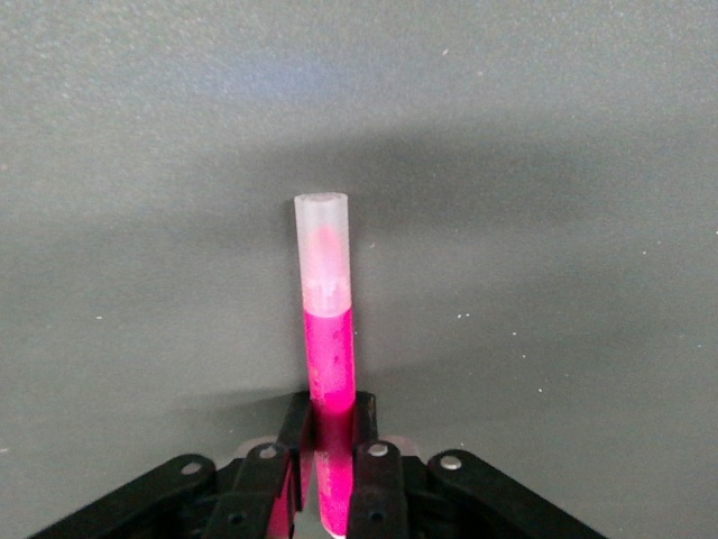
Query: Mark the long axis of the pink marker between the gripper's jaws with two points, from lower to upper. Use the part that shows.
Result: (339, 536) and (321, 194)
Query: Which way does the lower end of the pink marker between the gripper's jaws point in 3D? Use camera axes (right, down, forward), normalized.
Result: x=0.02, y=0.94, z=0.33
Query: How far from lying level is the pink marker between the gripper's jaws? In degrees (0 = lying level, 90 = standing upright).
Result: 1°
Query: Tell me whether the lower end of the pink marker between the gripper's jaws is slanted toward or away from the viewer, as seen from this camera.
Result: away
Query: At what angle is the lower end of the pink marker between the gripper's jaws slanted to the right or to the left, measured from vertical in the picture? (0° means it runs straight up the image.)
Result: right by 3°
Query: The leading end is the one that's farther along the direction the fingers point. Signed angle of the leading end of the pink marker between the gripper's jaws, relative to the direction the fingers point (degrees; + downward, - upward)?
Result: 75
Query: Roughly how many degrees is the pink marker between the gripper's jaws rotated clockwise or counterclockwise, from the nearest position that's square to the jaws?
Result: 0°
